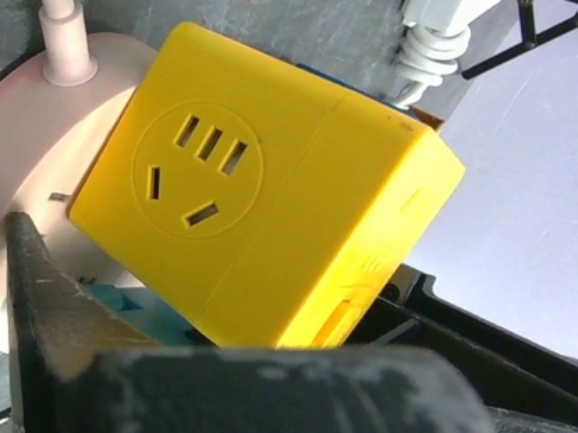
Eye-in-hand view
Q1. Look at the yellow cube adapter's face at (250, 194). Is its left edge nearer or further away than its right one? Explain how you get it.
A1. Normal (right, down, forward): [-0.27, -0.05, -0.96]
Result: further away

